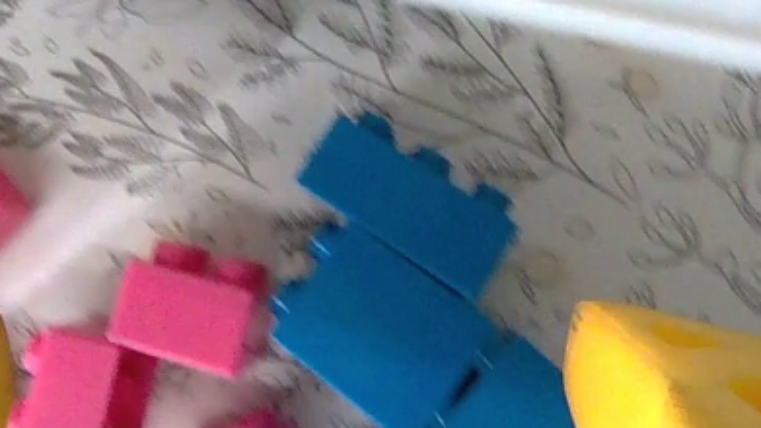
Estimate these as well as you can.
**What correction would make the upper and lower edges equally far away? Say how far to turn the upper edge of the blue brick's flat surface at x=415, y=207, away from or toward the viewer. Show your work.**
Normal (right, down, forward): [-0.06, -0.07, -1.00]
Result: turn it 4 degrees toward the viewer

